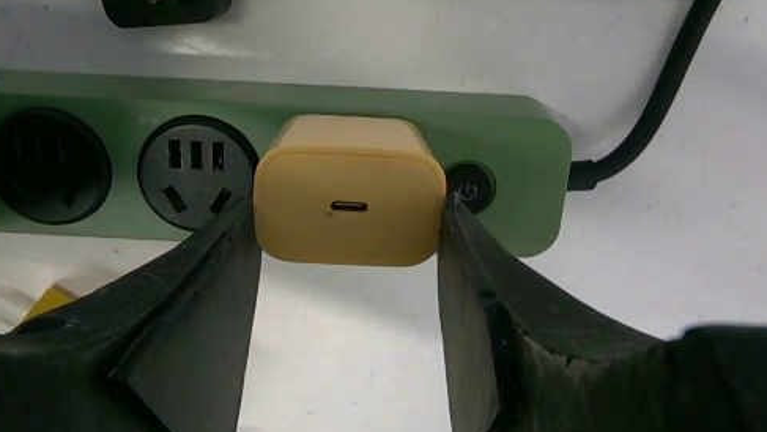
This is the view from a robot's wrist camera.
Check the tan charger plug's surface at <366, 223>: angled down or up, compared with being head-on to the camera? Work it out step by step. Normal (right, down, forward): [0.02, 0.40, -0.92]
Result: down
